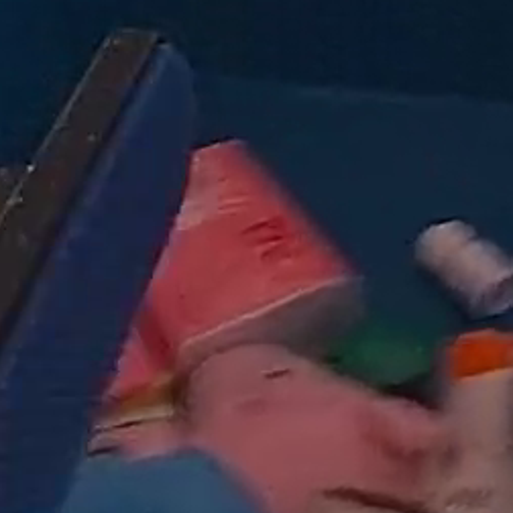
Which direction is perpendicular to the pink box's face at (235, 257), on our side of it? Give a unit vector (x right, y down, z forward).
[-0.07, -0.68, -0.73]

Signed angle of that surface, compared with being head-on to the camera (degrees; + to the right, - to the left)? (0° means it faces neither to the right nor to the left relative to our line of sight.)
-6

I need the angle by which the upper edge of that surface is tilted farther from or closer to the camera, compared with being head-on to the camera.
43° farther

